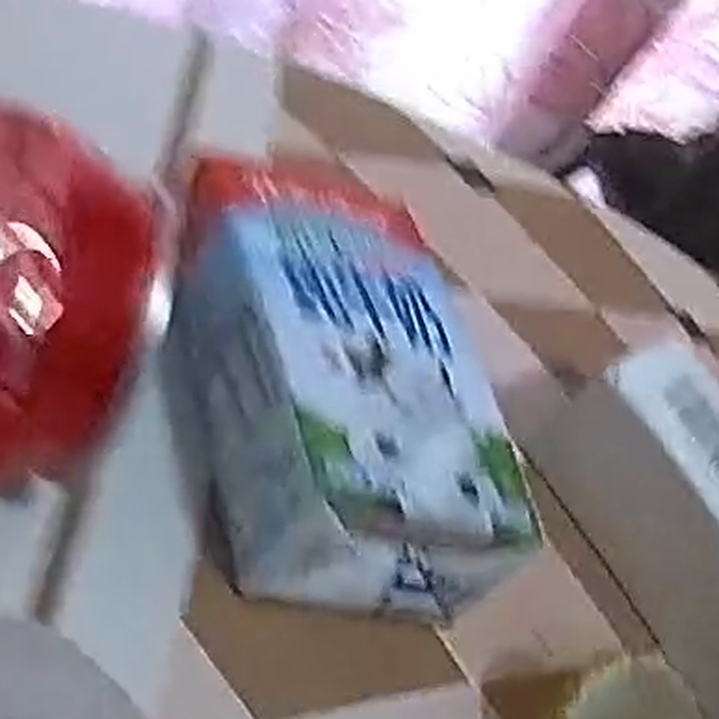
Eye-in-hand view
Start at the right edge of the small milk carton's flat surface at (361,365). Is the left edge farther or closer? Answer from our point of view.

Closer.

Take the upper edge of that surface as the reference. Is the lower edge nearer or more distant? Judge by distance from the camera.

Nearer.

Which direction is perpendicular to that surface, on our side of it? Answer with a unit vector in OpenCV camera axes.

x=0.47, y=-0.65, z=-0.60

